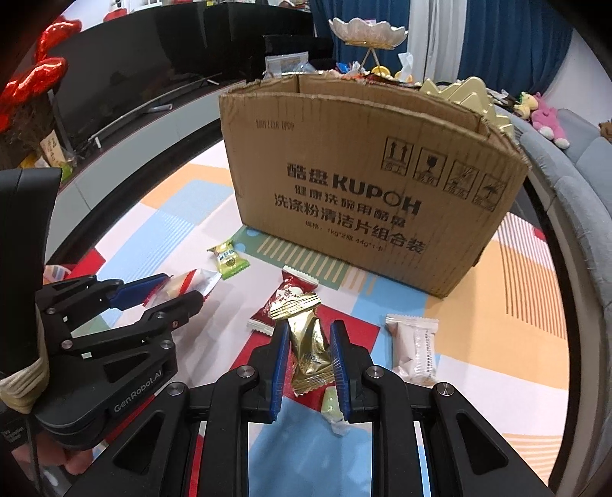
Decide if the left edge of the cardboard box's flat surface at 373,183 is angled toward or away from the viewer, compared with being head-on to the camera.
away

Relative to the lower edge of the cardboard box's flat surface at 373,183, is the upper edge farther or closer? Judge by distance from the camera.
closer

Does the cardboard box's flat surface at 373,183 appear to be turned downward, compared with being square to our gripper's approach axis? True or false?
true

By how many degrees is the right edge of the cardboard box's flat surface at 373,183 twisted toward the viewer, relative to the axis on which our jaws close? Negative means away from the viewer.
26

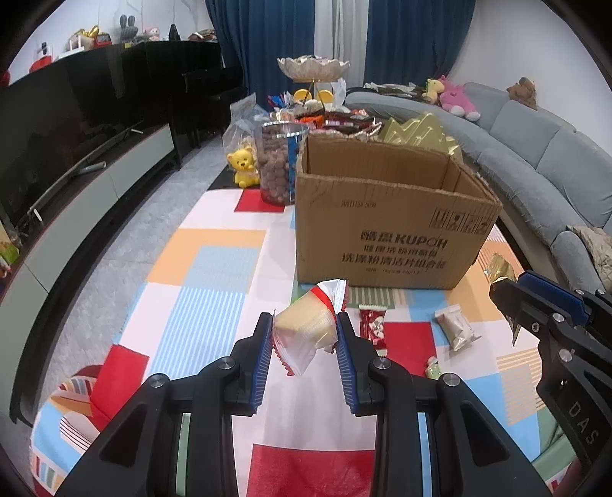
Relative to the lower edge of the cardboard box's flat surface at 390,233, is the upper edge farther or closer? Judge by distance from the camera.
closer

